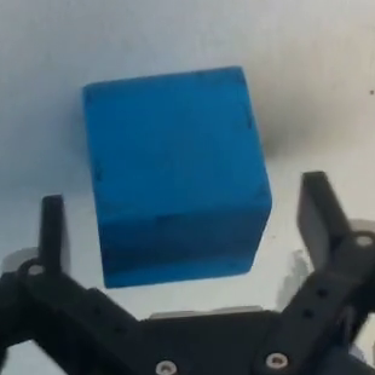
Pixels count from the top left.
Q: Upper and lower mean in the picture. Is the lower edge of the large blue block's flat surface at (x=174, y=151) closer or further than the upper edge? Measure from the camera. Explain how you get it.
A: Normal (right, down, forward): (0.05, -0.52, -0.85)
Result: closer
